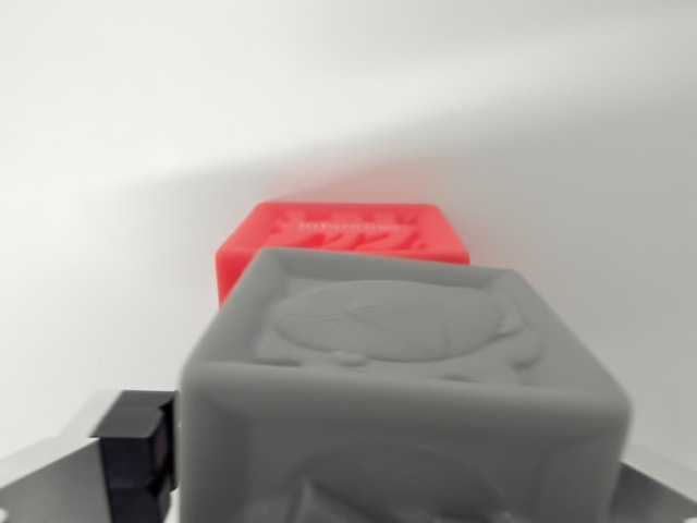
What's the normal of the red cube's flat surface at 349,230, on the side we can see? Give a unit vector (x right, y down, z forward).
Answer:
(0.01, -0.95, -0.31)
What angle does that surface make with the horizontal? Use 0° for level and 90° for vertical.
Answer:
88°
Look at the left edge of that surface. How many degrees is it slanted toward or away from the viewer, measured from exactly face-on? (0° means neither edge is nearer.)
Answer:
toward by 2°
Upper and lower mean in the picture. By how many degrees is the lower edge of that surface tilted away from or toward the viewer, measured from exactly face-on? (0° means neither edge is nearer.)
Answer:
toward by 75°
